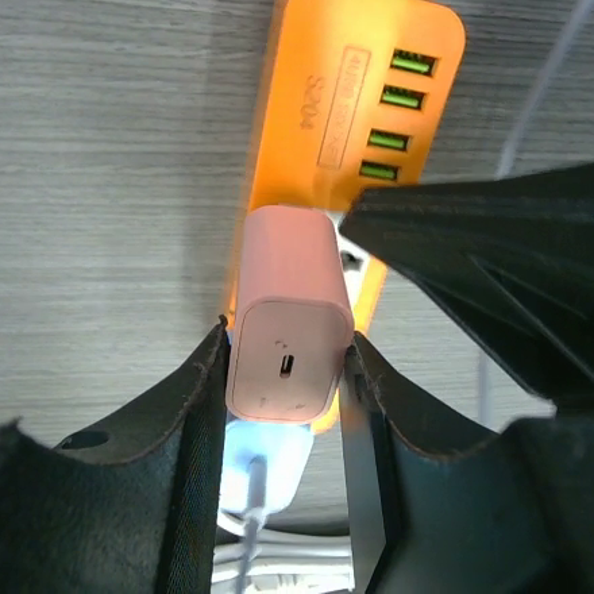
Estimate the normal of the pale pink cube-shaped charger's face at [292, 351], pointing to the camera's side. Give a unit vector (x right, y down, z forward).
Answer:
(0.08, 0.57, -0.82)
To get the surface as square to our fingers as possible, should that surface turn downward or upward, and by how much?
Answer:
turn it 18 degrees downward
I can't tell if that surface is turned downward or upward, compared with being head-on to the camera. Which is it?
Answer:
downward
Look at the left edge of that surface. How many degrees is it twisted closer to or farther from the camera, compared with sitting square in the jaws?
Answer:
4 degrees closer to the camera
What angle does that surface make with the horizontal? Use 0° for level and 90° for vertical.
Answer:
4 degrees
